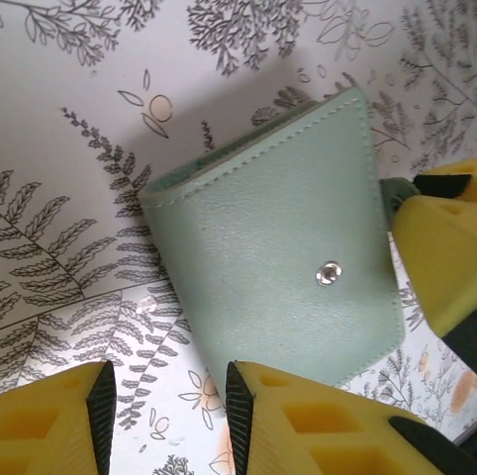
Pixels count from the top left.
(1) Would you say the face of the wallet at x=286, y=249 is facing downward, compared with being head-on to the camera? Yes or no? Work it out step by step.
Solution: Normal (right, down, forward): [0.50, 0.29, -0.82]
Result: Yes.
